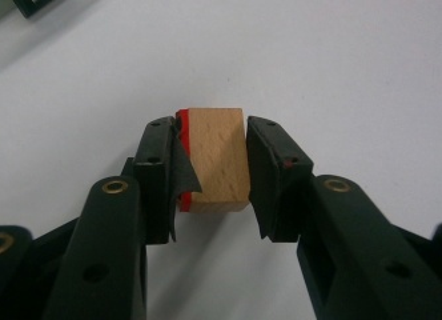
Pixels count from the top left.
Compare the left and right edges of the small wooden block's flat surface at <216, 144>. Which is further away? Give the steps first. Normal (right, down, forward): [0.23, -0.19, -0.95]
Result: Right.
